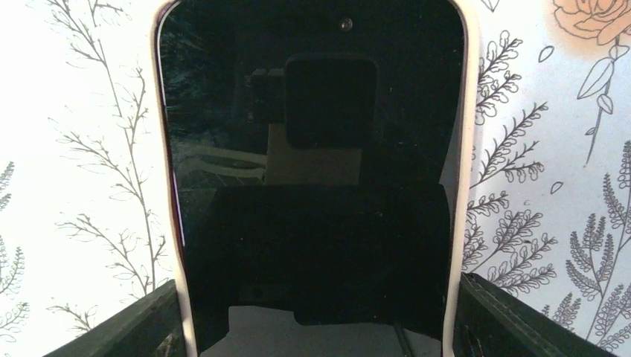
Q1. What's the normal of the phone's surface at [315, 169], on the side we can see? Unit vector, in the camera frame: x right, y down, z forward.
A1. x=0.00, y=0.20, z=-0.98

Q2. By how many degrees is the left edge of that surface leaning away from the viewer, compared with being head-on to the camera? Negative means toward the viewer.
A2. 0

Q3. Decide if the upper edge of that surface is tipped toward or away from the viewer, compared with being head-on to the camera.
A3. Toward.

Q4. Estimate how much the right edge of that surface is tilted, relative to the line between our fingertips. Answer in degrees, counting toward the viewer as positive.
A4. -2

